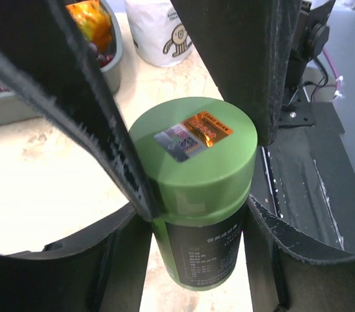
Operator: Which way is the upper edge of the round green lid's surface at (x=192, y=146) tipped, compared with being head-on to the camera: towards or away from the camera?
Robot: Away from the camera.
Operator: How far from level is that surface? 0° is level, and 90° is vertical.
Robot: 7°.
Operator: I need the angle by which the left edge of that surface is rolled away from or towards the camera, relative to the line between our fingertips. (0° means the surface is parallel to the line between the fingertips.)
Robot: Away from the camera by 2°.
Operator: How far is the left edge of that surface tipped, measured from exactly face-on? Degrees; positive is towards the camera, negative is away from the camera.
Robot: -5
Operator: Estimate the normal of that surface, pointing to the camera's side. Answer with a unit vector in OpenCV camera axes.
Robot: [-0.11, -0.66, -0.74]
